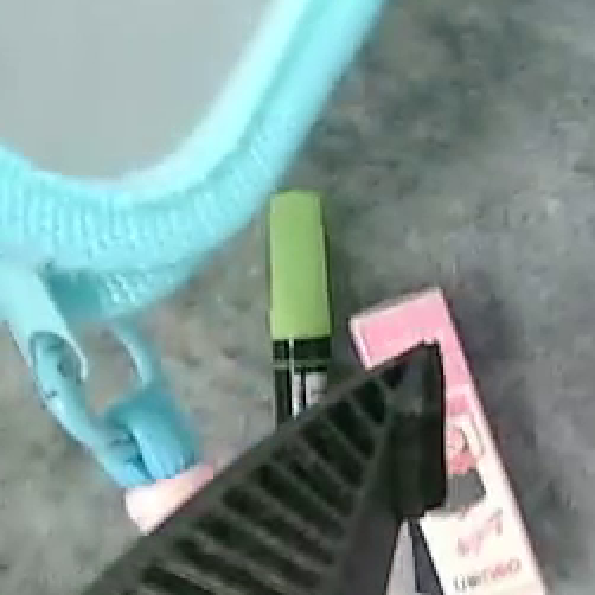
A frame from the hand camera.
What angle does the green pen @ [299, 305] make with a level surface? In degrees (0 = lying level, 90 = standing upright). 9°
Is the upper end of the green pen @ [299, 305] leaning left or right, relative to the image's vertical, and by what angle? 2° left
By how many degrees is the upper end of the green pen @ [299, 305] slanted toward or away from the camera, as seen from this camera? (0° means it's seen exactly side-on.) 8° away from the camera
